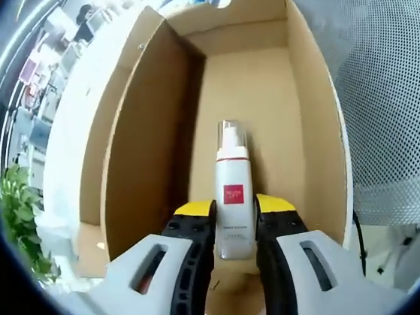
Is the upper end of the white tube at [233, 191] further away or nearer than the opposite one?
further away

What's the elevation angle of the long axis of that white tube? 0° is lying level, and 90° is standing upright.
12 degrees

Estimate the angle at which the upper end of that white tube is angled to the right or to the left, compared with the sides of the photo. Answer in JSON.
{"direction": "left", "degrees": 2}

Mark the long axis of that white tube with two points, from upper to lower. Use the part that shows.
[230, 121] and [236, 259]

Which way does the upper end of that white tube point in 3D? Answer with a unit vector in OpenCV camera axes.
(0.03, -0.92, 0.39)

